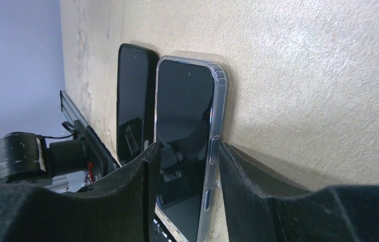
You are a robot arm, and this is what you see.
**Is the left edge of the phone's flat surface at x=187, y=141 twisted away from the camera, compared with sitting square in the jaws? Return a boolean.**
True

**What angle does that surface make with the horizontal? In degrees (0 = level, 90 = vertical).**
1°.

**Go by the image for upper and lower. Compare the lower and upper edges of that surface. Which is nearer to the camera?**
The upper edge.

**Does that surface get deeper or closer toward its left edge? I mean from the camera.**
Deeper.

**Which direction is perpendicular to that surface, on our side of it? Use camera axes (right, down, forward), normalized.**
x=-0.77, y=0.12, z=-0.62

